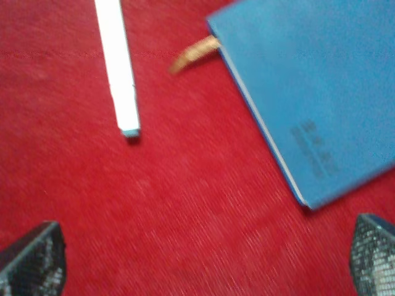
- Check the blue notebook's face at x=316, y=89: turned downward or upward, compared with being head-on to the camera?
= up
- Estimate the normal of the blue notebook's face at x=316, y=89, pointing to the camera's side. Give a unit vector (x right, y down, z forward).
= (0.00, -0.07, -1.00)
